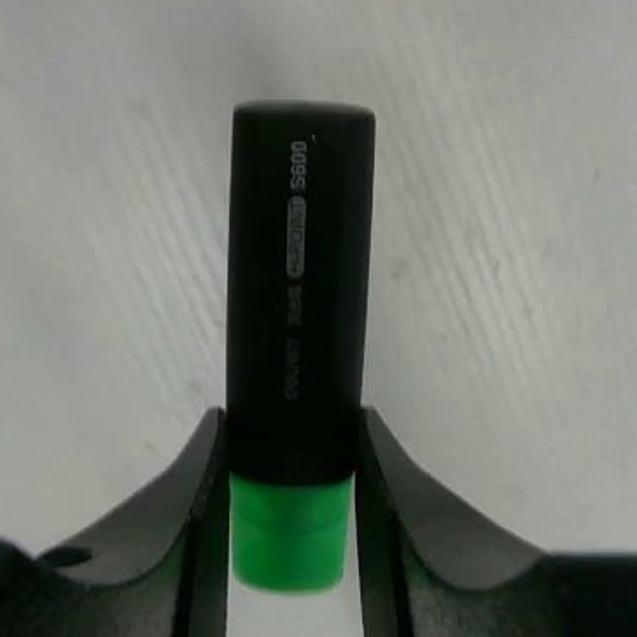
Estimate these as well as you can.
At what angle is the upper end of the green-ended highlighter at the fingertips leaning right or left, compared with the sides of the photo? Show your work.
Ends: upper (x=304, y=102); lower (x=287, y=592)
Result: right by 2°
